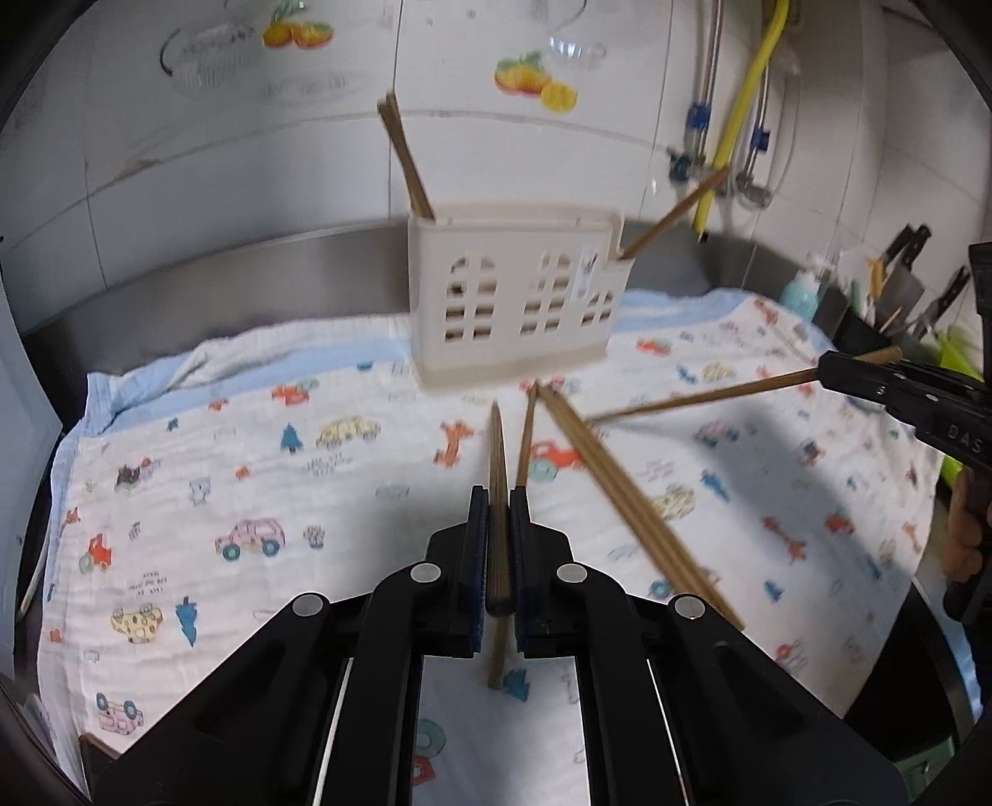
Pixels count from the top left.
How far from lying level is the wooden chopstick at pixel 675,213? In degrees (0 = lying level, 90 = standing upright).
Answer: 58 deg
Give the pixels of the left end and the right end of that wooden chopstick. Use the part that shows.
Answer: 621,261 and 729,167
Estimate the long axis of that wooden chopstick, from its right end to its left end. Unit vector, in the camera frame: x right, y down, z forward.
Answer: (-0.53, 0.43, 0.73)
